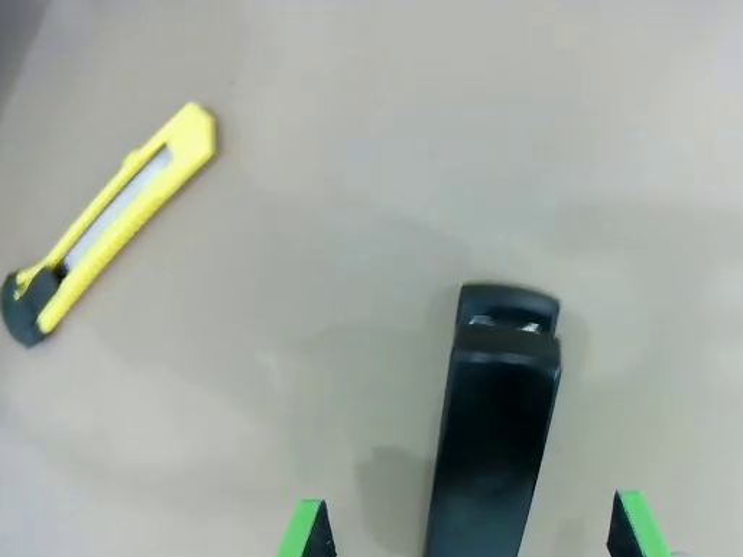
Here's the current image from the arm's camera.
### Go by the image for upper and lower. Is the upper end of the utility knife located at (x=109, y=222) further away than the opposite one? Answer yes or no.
No

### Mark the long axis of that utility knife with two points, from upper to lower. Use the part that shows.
(x=216, y=117) and (x=16, y=340)

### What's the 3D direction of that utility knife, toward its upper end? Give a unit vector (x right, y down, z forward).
x=0.80, y=-0.54, z=-0.24

